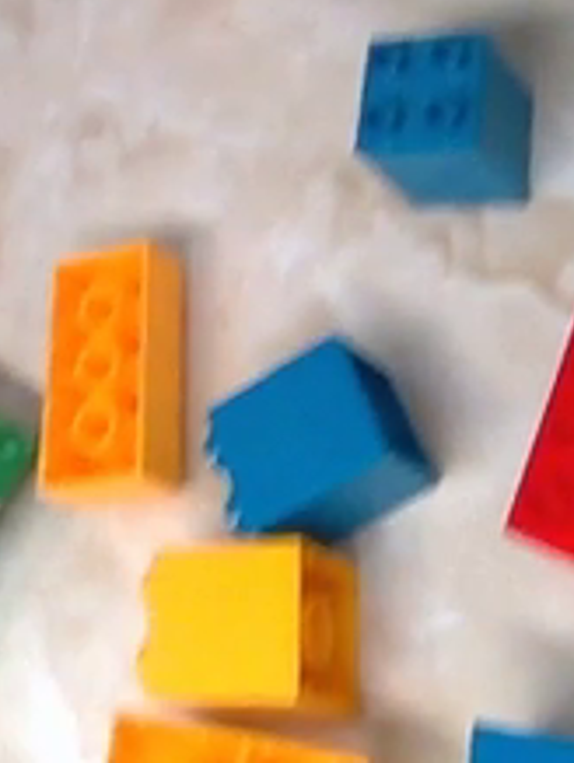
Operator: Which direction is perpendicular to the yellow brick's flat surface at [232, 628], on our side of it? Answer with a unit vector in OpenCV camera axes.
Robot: x=-0.45, y=-0.27, z=-0.85
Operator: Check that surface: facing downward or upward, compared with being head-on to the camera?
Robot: upward
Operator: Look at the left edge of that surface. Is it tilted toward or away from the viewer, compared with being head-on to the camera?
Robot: away from the viewer
